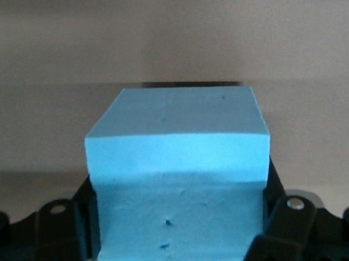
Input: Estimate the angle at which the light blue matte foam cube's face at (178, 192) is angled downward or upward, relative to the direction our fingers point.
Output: Down by 1°
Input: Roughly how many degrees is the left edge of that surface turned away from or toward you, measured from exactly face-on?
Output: Away by 3°
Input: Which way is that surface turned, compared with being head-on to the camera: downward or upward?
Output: Down
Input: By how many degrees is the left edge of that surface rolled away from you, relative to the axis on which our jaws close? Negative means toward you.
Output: -1
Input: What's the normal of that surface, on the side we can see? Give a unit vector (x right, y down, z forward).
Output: x=-0.06, y=0.37, z=-0.93
